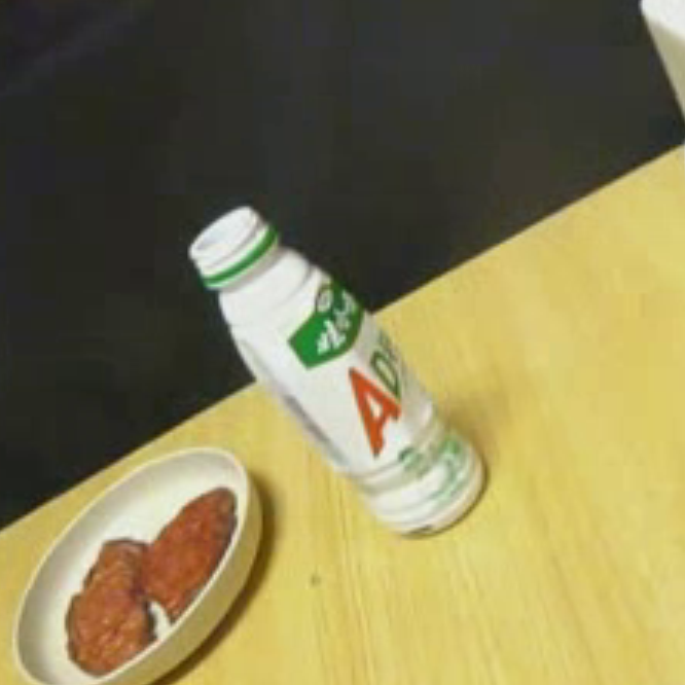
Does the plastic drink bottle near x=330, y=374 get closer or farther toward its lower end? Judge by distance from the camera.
Farther.

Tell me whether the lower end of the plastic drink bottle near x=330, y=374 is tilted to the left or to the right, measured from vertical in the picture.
Right.

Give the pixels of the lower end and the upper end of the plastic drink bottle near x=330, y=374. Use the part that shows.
x=454, y=522 and x=212, y=222

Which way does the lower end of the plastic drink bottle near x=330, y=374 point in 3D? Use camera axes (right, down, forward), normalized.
(0.54, 0.78, 0.31)

